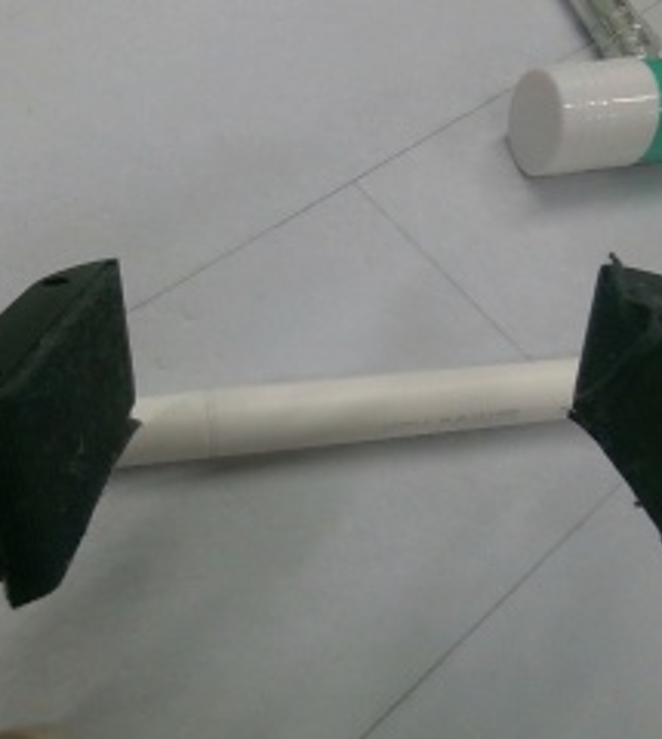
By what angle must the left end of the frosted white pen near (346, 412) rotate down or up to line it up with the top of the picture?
turn it 6 deg up

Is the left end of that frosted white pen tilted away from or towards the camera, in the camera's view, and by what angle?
13 deg towards the camera

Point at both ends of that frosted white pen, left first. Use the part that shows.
(119, 436) and (580, 386)

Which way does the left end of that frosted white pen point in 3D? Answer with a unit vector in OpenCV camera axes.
(-0.98, 0.10, -0.19)

